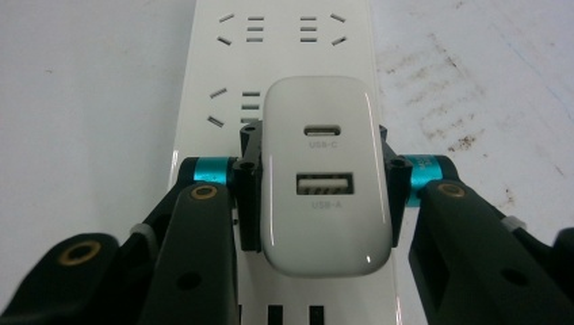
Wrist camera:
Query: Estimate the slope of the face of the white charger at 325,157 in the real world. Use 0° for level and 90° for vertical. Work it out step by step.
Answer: Normal (right, down, forward): [-0.05, -0.39, -0.92]
Up: [-0.02, -0.33, -0.94]
Result: 4°
